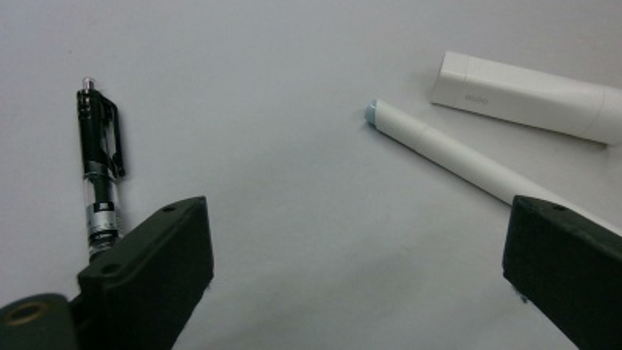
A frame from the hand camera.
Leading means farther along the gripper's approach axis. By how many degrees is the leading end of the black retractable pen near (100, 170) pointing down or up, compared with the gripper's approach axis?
43 degrees up
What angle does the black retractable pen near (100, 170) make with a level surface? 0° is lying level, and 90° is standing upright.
0 degrees
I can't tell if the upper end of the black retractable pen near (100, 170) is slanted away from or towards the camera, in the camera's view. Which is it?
Away
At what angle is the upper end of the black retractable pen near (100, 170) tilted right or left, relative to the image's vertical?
3 degrees left
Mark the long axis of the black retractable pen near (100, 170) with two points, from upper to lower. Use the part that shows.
(96, 79) and (105, 258)
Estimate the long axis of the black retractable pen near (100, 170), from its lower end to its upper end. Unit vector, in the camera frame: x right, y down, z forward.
x=-0.33, y=-0.79, z=0.51
